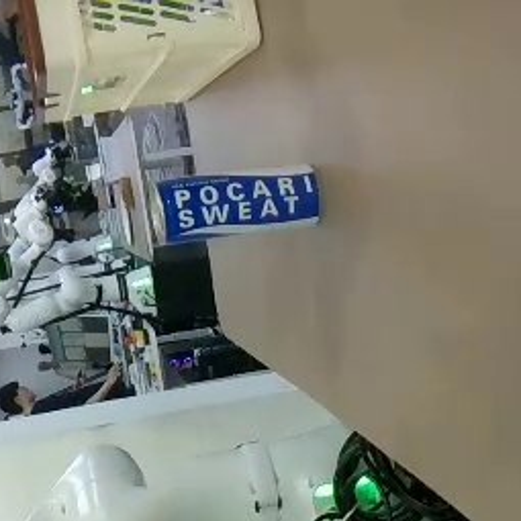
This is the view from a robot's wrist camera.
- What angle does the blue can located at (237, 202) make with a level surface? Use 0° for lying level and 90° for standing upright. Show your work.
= Ends: right (320, 196); left (156, 212)
Axis, left to right (right, down, forward): [0.95, -0.11, 0.29]
Up: [-0.95, 0.14, -0.27]
Result: 88°
